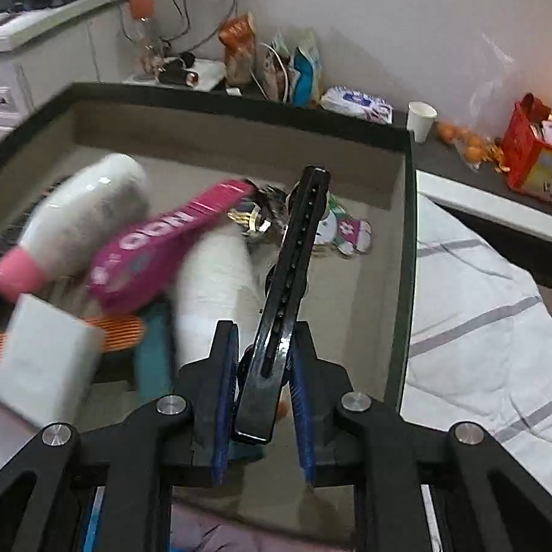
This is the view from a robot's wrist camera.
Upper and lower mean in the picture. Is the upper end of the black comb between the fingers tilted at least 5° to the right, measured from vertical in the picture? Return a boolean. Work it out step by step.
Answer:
Ends: upper (320,165); lower (242,443)
Result: true
